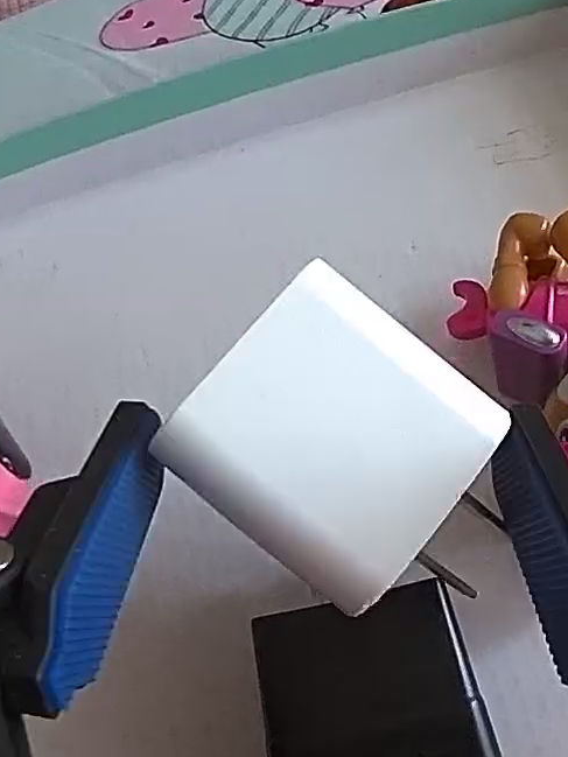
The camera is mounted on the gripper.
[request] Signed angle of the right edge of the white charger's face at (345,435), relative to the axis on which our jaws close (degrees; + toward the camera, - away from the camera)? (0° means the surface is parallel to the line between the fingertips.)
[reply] -6
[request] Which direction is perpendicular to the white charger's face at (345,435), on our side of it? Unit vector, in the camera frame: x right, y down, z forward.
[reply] [0.05, -0.16, -0.99]
